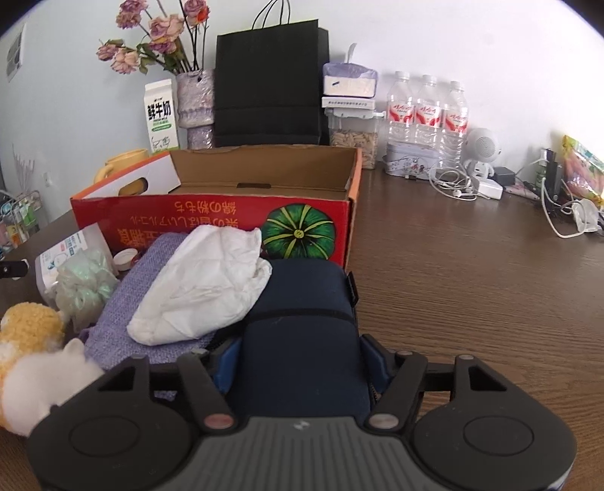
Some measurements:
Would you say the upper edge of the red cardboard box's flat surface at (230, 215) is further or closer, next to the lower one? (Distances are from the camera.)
Closer

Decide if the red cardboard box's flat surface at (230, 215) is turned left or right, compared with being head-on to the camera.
Left

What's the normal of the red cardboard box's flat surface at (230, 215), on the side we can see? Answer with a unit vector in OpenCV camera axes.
[-0.20, 0.52, -0.83]

